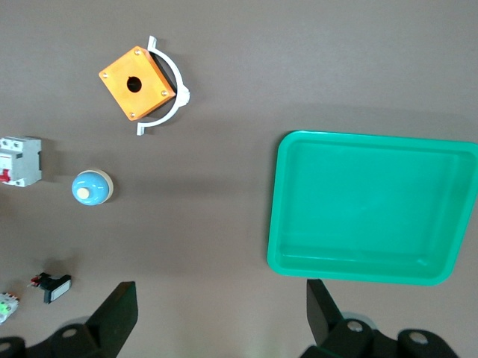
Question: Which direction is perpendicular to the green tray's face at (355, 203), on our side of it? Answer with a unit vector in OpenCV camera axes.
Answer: x=-0.05, y=0.28, z=-0.96

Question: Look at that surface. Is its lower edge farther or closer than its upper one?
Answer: farther

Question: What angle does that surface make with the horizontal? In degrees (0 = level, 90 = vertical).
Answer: 0 deg

